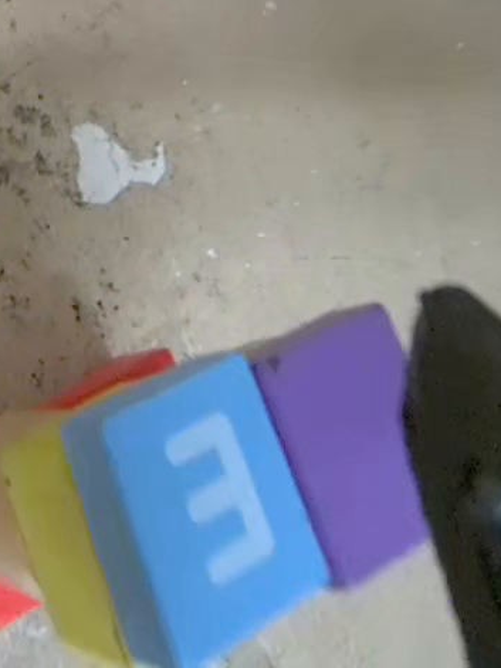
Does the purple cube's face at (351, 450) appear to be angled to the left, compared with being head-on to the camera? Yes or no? No.
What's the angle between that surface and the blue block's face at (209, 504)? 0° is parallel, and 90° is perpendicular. 1 deg.
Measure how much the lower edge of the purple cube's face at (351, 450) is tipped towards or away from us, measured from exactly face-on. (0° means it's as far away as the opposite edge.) Towards by 4 deg.
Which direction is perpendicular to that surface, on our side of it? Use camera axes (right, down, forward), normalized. [0.57, -0.11, -0.82]
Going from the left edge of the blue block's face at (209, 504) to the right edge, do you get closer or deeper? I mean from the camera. Deeper.
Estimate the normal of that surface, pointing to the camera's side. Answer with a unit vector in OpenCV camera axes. [0.55, -0.10, -0.83]
